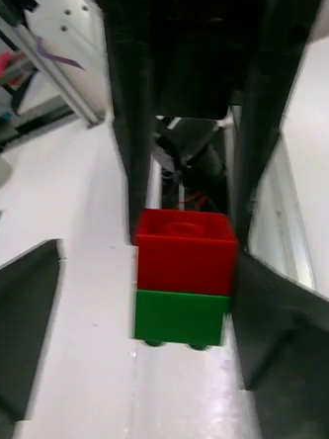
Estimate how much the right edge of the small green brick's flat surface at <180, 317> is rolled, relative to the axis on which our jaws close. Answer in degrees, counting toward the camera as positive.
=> 4
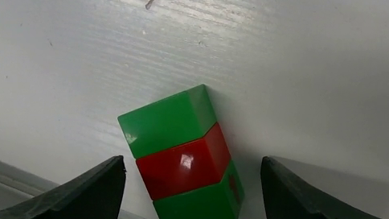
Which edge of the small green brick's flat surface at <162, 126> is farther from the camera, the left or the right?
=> left
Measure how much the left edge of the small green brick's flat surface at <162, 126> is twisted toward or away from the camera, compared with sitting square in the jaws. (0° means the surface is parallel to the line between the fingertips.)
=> away by 12 deg
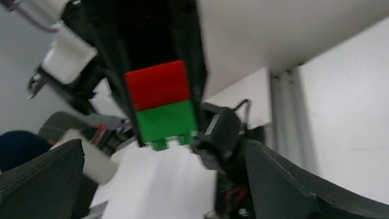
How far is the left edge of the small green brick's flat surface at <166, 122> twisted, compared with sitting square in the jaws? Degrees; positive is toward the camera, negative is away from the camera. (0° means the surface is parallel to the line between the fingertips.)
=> 5
